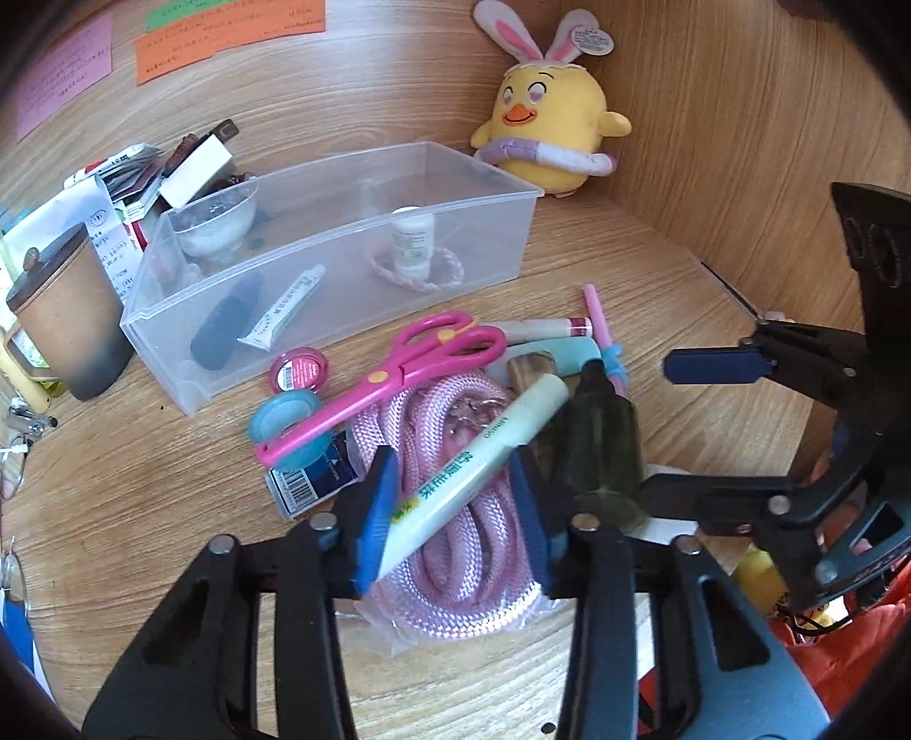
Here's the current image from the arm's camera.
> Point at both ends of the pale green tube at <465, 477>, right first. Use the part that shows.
<559, 377> and <366, 569>
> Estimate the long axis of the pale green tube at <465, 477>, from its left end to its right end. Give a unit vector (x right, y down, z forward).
x=0.67, y=-0.54, z=0.51
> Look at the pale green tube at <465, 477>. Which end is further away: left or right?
The right end
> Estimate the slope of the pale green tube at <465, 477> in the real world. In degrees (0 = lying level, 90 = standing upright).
1°
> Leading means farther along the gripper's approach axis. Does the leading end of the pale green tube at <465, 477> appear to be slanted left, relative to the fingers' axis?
No
